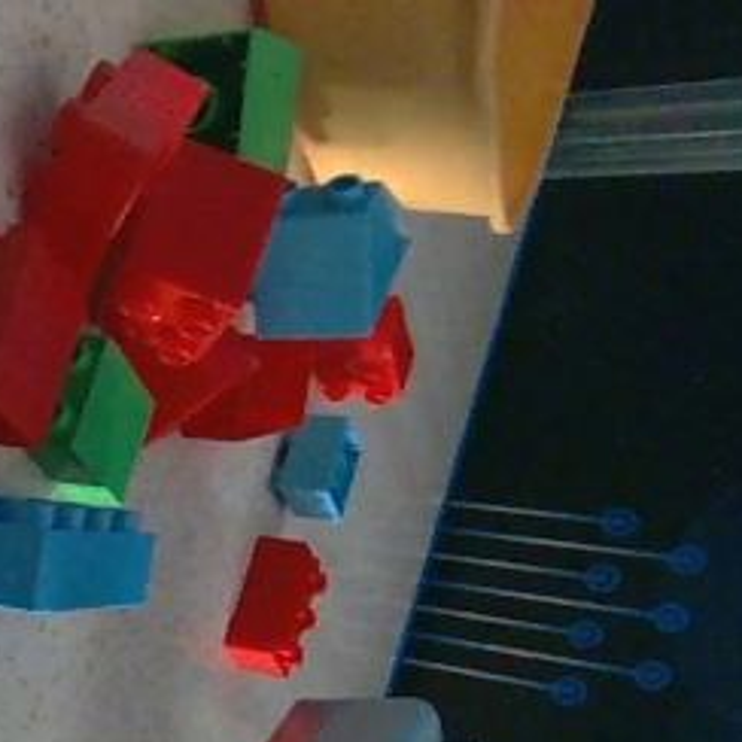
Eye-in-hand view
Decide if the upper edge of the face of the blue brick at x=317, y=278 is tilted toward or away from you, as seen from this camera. toward
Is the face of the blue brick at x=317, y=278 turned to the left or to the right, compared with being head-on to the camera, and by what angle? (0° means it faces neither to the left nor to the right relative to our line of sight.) left by 14 deg
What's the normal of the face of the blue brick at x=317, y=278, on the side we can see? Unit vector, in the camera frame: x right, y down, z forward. (-0.18, 0.57, -0.80)
